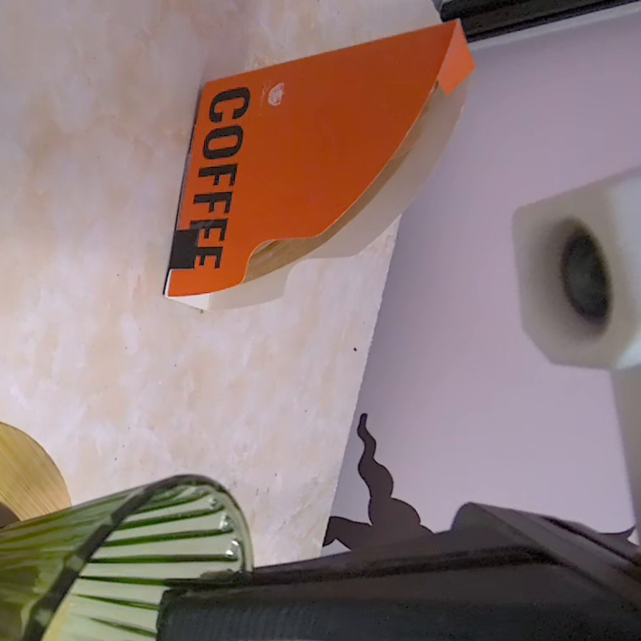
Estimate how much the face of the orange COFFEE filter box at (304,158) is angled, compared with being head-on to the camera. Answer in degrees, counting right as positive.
-20
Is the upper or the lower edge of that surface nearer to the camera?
Lower
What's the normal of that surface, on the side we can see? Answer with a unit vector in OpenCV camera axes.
[-0.29, -0.09, -0.95]
